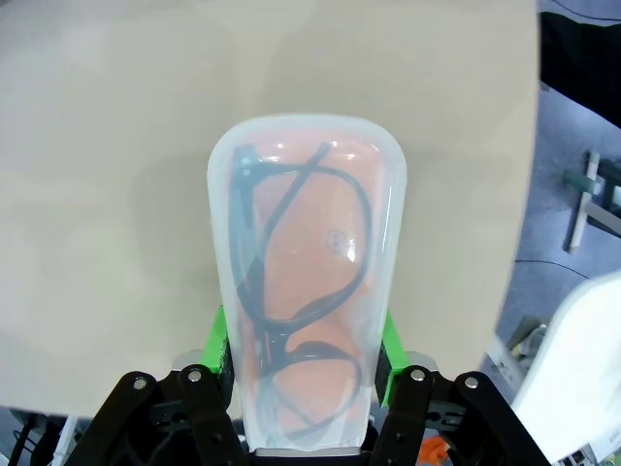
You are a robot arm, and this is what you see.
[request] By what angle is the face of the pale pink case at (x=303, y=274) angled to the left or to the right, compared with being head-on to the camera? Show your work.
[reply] Normal (right, down, forward): [0.05, 0.31, -0.95]
Result: To the right by 2 degrees.
